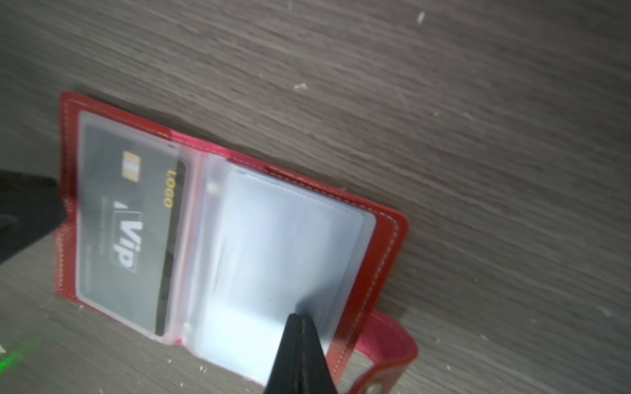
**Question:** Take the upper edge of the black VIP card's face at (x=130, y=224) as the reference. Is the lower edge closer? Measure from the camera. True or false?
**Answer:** false

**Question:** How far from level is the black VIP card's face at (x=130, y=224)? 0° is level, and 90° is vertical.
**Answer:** 3 degrees

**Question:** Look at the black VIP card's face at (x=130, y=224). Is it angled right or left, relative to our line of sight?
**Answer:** left

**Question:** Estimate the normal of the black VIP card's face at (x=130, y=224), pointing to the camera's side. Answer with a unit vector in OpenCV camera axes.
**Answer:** [-0.14, 0.20, -0.97]

